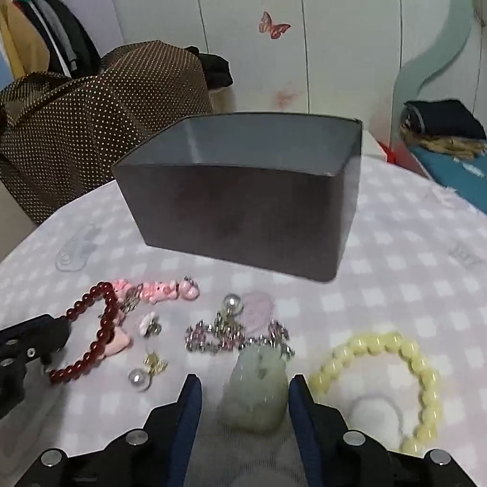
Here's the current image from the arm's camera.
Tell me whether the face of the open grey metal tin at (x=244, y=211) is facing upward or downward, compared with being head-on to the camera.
downward
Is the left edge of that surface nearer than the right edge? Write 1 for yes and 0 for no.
0
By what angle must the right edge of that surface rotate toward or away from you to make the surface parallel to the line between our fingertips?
turn it 24° away from me
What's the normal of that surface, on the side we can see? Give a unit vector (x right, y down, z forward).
x=-0.42, y=0.63, z=-0.65
